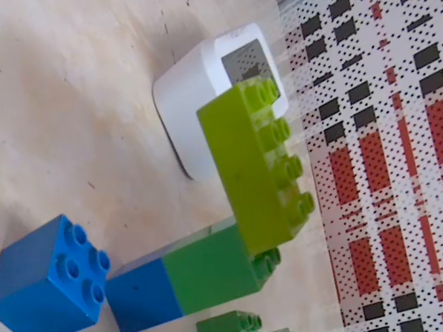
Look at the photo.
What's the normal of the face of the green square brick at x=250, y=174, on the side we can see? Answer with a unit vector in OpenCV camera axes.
[-0.30, 0.15, -0.94]
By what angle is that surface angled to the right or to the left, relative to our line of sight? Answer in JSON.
{"direction": "left", "degrees": 15}
